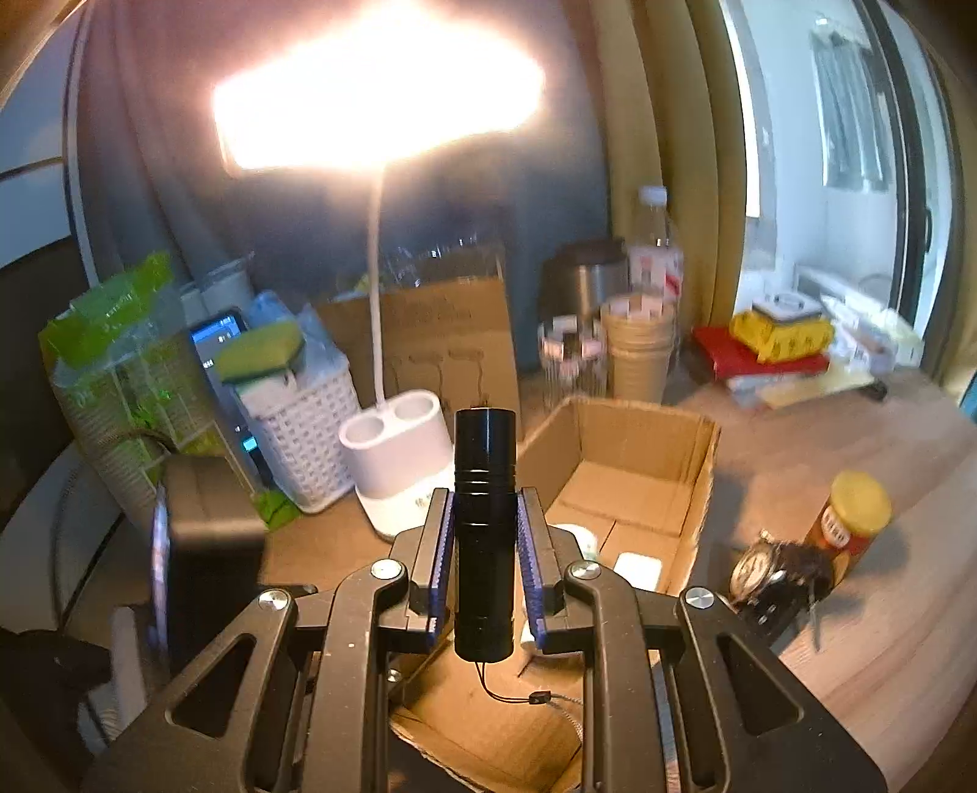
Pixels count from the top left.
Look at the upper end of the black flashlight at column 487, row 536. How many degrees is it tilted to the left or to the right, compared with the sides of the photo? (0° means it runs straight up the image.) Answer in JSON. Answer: {"direction": "none", "degrees": 0}
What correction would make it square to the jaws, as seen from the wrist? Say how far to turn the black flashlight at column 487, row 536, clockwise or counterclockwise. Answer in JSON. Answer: {"turn": "none", "degrees": 0}
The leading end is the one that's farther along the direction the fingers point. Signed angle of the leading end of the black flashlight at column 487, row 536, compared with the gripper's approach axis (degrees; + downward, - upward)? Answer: -62
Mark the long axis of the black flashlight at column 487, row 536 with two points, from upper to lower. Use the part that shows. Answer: column 487, row 407 and column 487, row 664
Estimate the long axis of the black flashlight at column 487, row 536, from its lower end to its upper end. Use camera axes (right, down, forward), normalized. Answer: x=0.00, y=-0.97, z=0.24
